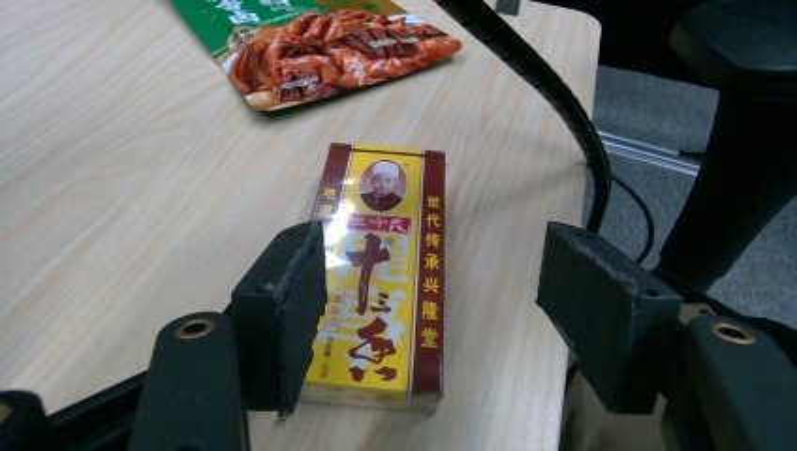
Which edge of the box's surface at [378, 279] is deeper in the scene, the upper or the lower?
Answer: Upper
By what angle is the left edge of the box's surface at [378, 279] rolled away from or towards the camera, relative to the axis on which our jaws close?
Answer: Towards by 3 degrees
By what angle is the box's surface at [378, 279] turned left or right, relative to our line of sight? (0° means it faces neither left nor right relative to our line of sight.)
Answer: Right by 1 degree
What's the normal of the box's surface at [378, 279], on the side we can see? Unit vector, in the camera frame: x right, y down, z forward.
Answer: x=0.05, y=-0.61, z=-0.79
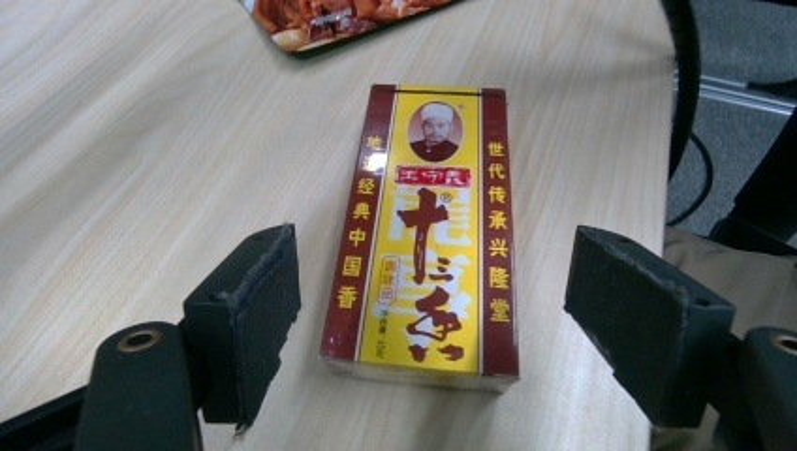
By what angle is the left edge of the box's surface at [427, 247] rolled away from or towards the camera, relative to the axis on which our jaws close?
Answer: Away by 1 degree
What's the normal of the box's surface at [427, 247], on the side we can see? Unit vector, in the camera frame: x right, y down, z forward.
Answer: x=-0.03, y=-0.51, z=-0.86
